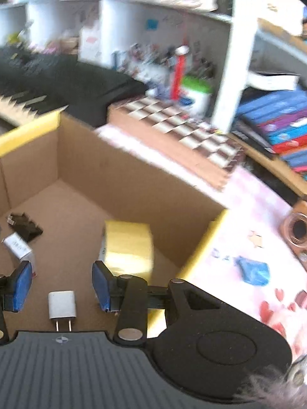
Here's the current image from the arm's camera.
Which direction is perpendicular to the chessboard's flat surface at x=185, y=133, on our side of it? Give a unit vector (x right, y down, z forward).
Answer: x=0.25, y=-0.66, z=-0.71
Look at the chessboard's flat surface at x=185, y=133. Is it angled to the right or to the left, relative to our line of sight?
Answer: Right.
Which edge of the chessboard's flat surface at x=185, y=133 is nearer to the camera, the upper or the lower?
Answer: Lower.
